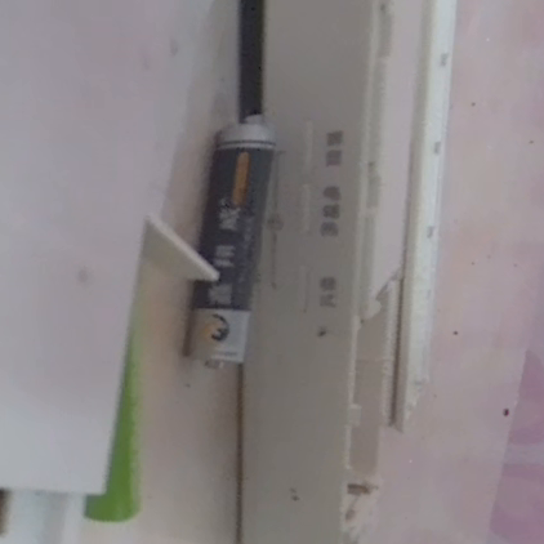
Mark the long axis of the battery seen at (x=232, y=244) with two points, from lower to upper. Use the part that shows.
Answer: (x=216, y=365) and (x=248, y=116)
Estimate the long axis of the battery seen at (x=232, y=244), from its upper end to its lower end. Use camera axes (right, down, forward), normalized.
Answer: (-0.09, 0.99, -0.06)
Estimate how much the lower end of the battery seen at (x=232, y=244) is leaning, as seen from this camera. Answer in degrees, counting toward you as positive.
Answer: 5
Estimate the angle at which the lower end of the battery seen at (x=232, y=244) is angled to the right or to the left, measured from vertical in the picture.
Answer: 7° left
